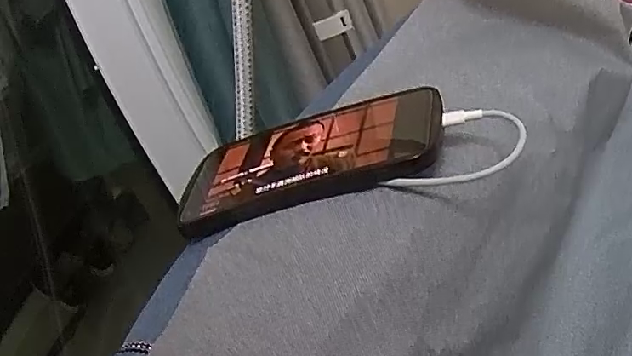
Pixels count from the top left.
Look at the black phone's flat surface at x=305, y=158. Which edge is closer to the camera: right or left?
The right edge
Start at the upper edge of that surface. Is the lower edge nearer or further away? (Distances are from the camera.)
Nearer
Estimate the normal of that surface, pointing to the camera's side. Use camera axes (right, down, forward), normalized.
(-0.37, -0.77, -0.52)
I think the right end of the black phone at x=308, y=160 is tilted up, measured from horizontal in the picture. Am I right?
Yep
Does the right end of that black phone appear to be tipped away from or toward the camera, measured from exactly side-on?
Toward the camera
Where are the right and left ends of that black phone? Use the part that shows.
x=447, y=124 and x=174, y=206
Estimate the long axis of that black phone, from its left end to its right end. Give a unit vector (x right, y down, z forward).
(0.92, -0.22, -0.32)
